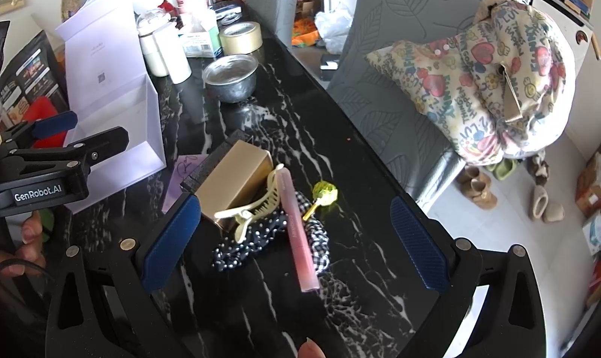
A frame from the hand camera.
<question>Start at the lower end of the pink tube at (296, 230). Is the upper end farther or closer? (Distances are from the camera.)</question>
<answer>farther</answer>
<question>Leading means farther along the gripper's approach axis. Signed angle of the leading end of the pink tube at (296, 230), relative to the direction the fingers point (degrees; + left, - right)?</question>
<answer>13</answer>
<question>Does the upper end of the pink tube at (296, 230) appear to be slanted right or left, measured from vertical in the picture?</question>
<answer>left</answer>
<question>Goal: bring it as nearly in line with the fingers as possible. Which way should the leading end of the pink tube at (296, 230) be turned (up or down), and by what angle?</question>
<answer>turn it down by 26 degrees</answer>
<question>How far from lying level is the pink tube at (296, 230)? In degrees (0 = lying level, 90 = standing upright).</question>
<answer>4 degrees</answer>
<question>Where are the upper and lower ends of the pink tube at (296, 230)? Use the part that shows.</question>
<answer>(281, 168) and (311, 290)</answer>
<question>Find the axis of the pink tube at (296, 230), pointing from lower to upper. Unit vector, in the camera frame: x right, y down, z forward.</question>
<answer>x=-0.22, y=-0.79, z=0.57</answer>
